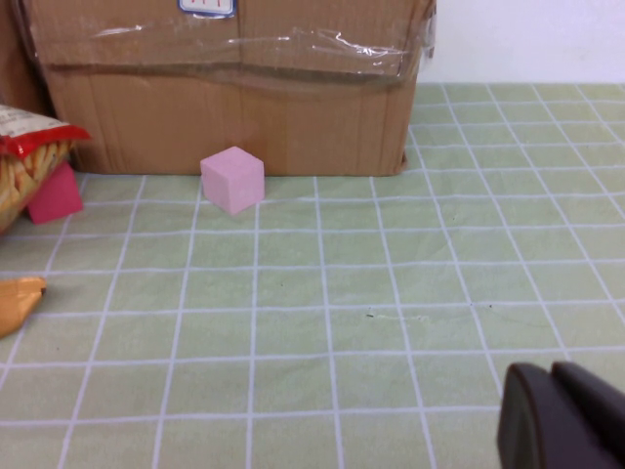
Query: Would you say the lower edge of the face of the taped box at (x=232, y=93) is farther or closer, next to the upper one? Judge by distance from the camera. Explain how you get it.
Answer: Normal (right, down, forward): (0.02, 0.73, -0.68)
Result: Farther.
